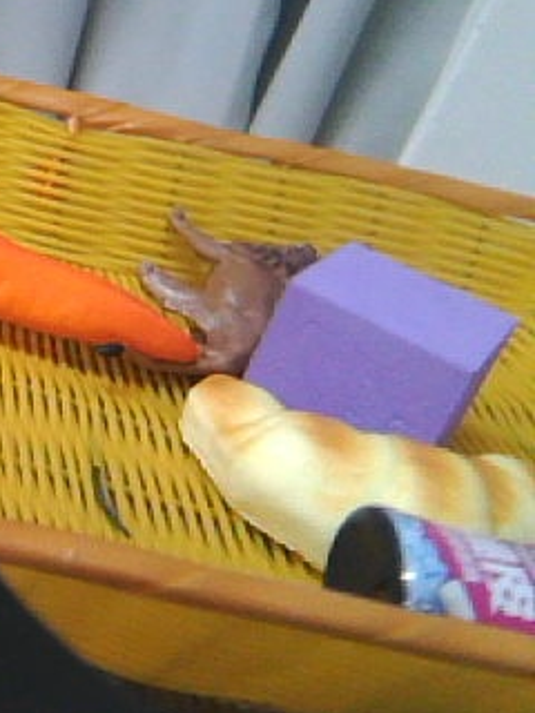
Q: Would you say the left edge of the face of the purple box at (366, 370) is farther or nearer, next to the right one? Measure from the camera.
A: Farther
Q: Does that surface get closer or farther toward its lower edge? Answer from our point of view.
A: Farther
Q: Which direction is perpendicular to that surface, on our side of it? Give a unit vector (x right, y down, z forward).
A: x=-0.34, y=0.20, z=-0.92
